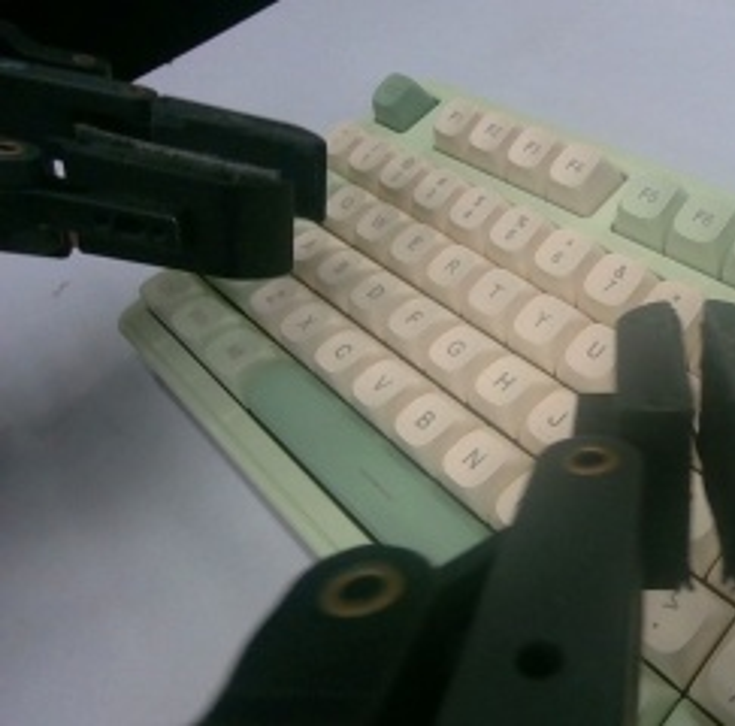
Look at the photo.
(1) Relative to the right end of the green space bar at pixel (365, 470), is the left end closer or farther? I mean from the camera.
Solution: farther
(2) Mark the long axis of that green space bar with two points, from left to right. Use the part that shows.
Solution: (257, 375) and (466, 558)
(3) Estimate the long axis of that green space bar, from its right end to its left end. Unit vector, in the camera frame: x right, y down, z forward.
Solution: (-0.53, -0.41, 0.74)
